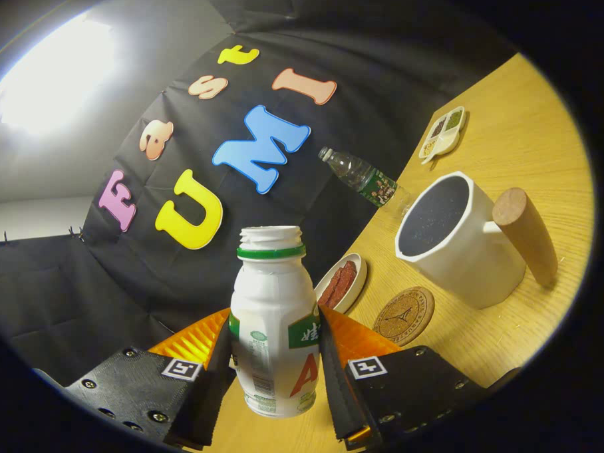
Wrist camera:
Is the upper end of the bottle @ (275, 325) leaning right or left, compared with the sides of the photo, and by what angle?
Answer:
Left by 6°
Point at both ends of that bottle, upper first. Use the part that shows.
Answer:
(267, 226) and (287, 418)
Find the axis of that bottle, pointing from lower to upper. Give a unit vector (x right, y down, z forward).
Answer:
[-0.08, -0.99, 0.10]
